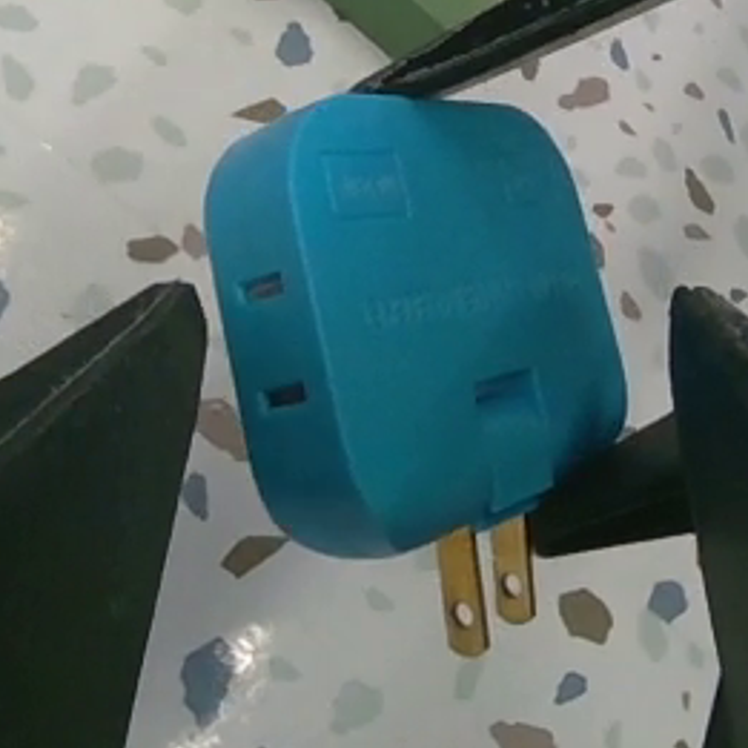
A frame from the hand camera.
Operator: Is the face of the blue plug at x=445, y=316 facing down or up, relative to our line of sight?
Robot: Up
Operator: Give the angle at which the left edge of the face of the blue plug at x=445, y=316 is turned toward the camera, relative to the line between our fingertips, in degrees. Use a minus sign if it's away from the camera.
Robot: 49
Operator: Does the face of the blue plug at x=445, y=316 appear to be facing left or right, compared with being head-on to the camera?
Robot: Right
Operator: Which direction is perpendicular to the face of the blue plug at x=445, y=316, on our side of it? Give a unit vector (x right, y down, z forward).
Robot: x=0.70, y=-0.18, z=-0.69
